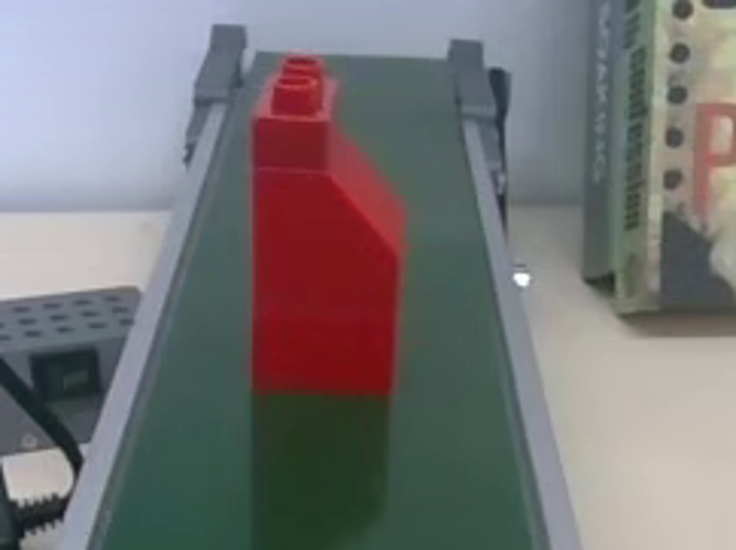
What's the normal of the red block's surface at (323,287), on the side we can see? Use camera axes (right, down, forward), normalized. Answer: x=-0.05, y=0.29, z=-0.95
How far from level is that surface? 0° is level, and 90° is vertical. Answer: 86°
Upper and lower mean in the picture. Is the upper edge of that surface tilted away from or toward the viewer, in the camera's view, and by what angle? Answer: toward by 18°
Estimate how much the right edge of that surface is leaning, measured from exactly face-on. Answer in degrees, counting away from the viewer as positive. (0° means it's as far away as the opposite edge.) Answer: -5
